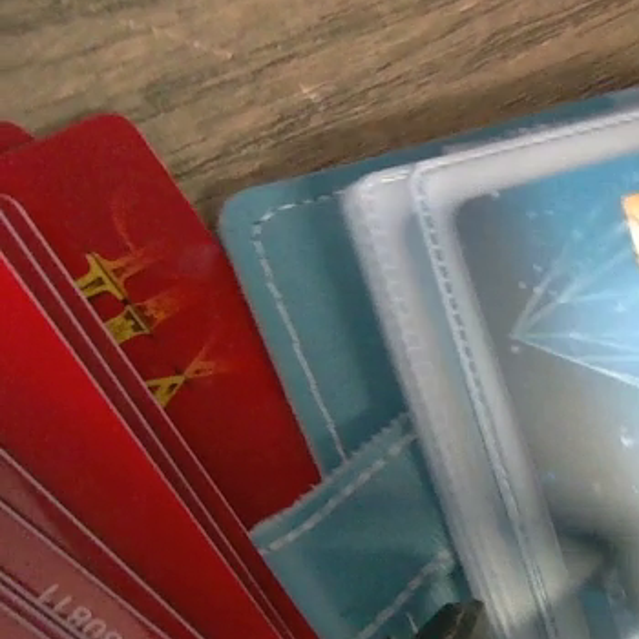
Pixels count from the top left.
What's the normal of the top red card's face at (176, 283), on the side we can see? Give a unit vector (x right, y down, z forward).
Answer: x=0.09, y=-0.01, z=-1.00
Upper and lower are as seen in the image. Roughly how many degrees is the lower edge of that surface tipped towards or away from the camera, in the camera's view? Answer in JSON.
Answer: {"direction": "towards", "degrees": 3}
